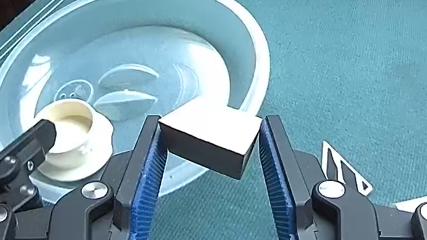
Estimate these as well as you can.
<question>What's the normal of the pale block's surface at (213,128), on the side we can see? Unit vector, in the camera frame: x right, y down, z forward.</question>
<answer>x=0.09, y=-0.84, z=-0.54</answer>
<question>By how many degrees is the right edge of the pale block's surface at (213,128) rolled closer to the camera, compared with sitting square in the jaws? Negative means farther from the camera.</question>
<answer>-5</answer>
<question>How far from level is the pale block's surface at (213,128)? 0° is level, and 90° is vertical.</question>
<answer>24 deg.</answer>
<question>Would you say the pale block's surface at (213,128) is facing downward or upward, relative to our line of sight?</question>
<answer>Up.</answer>
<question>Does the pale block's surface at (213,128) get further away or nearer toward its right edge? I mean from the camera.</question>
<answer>Further away.</answer>
